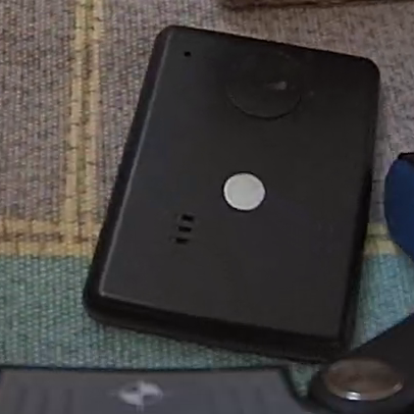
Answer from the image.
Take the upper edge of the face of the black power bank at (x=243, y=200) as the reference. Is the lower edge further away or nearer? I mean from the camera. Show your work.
Normal (right, down, forward): x=0.05, y=-0.37, z=-0.93
Result: nearer
